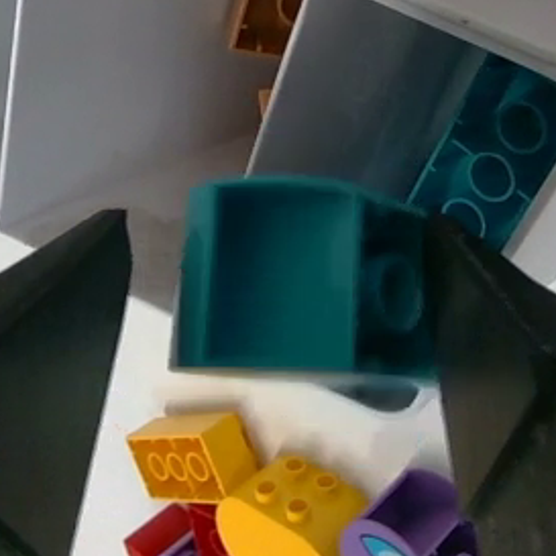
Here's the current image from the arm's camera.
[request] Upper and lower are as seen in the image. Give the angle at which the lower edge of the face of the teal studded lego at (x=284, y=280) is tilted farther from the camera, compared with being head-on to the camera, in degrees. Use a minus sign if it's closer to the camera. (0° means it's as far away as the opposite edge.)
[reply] -7
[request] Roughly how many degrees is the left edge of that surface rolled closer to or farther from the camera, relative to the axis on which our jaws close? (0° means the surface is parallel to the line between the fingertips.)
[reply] Farther by 13 degrees
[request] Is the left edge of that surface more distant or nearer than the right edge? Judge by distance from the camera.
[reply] More distant
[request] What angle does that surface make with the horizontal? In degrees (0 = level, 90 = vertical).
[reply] 42 degrees
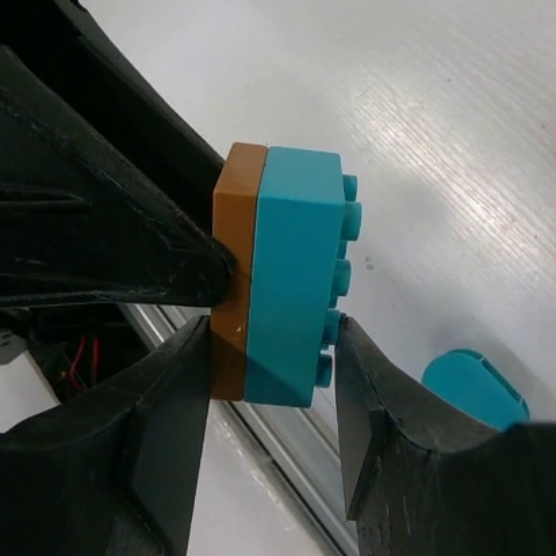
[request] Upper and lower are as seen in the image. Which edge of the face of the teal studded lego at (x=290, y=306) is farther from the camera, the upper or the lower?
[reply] Lower
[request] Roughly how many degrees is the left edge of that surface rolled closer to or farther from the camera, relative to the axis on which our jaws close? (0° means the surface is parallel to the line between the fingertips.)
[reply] Farther by 1 degree
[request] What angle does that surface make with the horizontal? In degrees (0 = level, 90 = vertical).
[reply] 40 degrees
